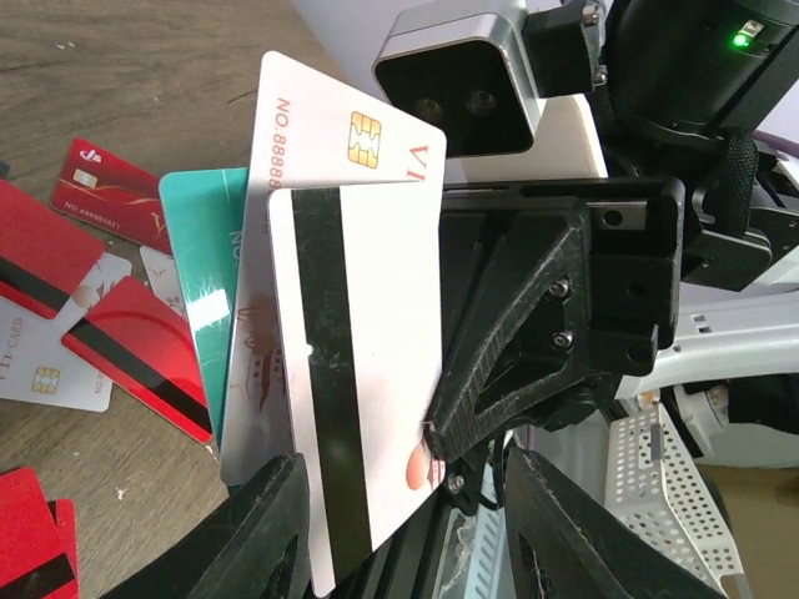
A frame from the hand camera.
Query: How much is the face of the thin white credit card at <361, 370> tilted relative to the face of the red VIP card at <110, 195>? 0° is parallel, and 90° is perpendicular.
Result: 31°.
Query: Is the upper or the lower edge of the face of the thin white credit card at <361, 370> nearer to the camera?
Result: Upper.
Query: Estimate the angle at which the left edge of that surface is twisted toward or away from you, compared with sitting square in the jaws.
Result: Toward by 53°.
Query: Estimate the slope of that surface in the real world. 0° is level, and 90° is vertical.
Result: 31°.
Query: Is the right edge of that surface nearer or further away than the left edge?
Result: Further away.
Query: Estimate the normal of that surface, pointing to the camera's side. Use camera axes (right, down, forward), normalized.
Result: (0.79, 0.10, -0.60)
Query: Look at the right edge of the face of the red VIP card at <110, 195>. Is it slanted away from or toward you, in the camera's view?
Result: Away.
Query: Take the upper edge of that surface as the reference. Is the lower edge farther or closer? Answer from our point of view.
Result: Closer.
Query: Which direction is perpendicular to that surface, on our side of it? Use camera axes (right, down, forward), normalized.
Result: (0.75, -0.43, -0.51)
